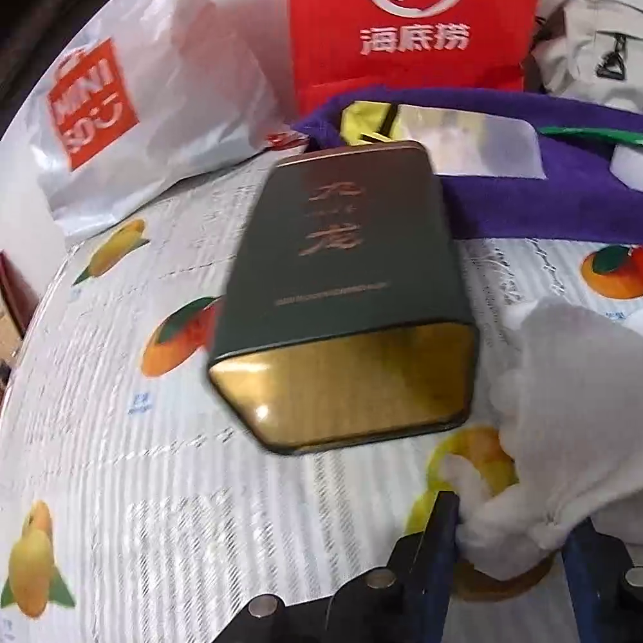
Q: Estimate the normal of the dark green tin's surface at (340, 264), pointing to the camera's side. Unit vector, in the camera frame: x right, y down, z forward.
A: [-0.23, -0.66, -0.72]
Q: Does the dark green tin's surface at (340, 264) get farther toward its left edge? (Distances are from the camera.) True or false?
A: true
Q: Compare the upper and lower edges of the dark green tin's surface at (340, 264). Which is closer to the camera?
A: lower
